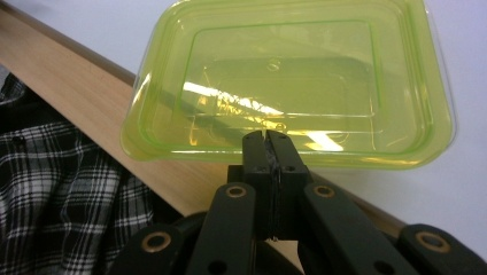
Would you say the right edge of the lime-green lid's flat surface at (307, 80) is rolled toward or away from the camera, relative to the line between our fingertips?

Toward the camera

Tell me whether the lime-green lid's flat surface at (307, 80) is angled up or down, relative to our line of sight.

Up

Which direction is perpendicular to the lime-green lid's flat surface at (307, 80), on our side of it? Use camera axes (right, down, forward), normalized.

(-0.14, -0.32, -0.94)

